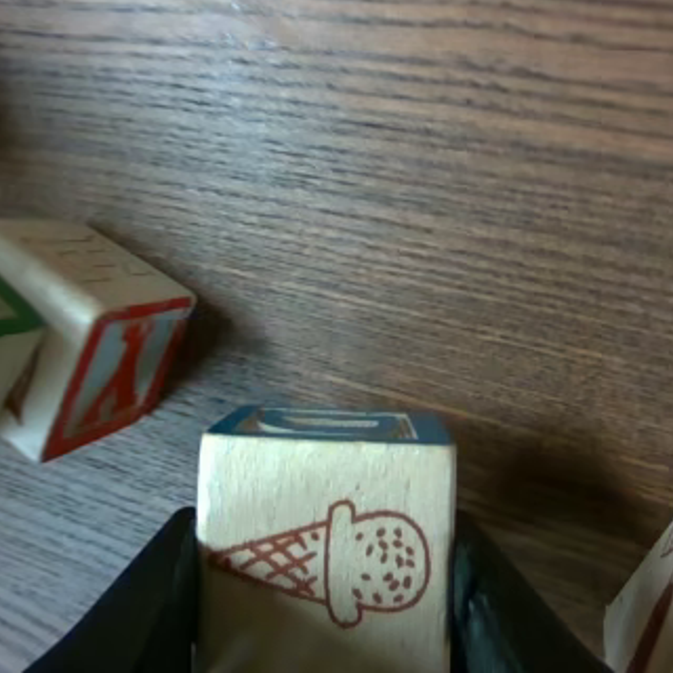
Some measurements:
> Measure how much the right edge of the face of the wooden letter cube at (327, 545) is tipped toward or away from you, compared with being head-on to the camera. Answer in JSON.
{"direction": "toward", "degrees": 5}
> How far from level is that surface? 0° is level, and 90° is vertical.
18 degrees
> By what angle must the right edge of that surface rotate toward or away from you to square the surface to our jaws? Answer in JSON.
{"turn": "away", "degrees": 5}
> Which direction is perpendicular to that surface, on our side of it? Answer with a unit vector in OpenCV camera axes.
x=-0.07, y=0.04, z=-1.00
